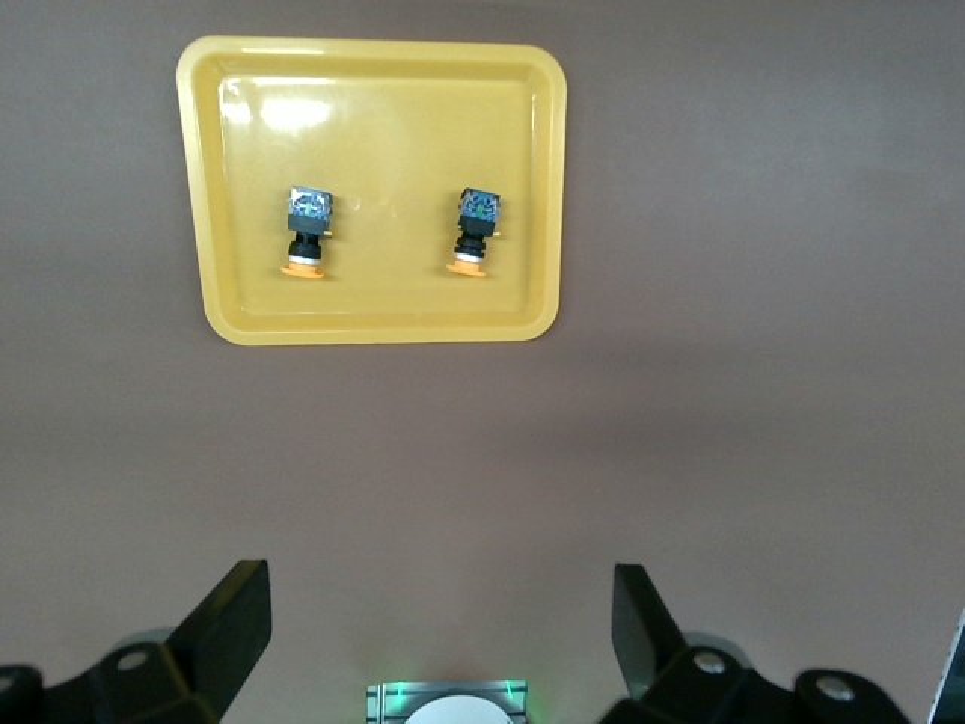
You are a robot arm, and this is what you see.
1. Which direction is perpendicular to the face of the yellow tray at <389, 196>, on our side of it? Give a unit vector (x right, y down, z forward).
[0.09, 0.26, -0.96]
